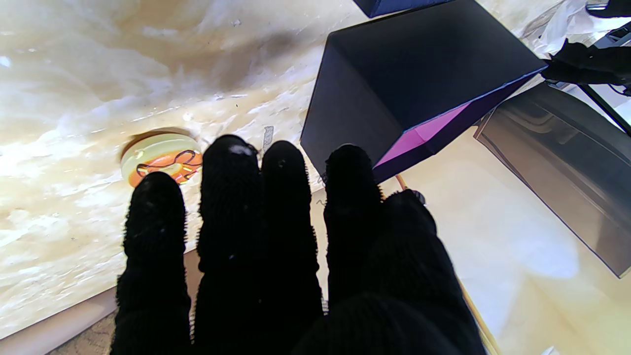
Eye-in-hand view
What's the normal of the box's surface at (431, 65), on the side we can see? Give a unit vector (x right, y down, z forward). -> [0.15, -0.41, -0.90]
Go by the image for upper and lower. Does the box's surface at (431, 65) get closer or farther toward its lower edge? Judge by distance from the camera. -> Closer.
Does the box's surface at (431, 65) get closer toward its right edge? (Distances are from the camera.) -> No.
